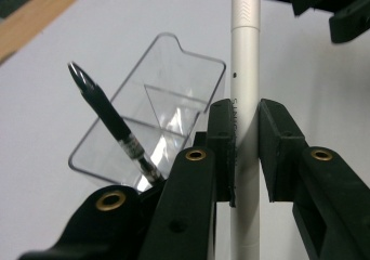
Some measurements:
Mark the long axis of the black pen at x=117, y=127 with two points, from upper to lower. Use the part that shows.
x=70, y=63 and x=158, y=182

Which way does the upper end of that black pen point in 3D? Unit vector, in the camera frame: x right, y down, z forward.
x=-0.39, y=-0.76, z=-0.52

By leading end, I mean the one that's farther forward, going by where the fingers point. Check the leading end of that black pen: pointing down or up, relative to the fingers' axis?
Down

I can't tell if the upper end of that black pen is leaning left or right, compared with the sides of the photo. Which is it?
Left

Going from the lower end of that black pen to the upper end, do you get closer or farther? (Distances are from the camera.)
Closer

